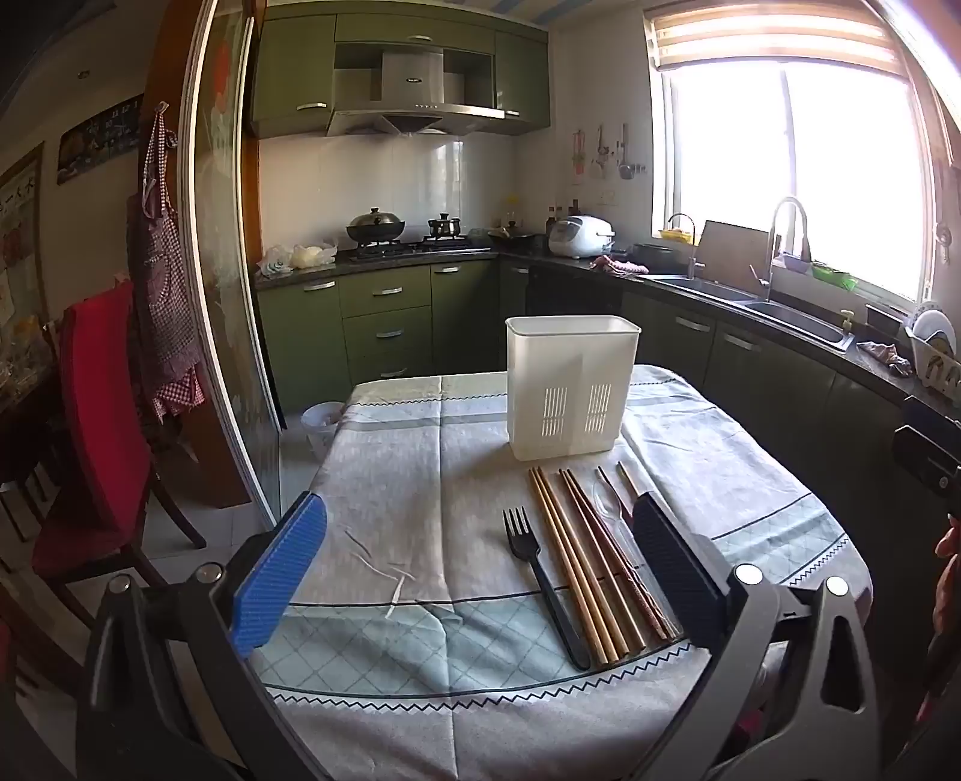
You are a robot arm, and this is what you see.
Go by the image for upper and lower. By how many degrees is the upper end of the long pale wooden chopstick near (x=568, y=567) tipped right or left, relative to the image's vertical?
20° left.

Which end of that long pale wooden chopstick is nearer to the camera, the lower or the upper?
The lower end.

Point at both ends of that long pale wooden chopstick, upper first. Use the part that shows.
(x=531, y=469) and (x=603, y=664)

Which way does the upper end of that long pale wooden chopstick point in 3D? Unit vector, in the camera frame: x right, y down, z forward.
[-0.13, -0.44, 0.89]

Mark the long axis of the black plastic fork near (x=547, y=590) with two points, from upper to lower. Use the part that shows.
(x=508, y=509) and (x=586, y=669)

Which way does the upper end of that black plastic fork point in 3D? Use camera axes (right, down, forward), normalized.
[-0.27, -0.45, 0.85]

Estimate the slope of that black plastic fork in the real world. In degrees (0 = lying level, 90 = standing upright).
1°.

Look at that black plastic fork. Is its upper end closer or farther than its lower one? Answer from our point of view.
Farther.

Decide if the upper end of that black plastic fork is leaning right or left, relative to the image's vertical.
Left.

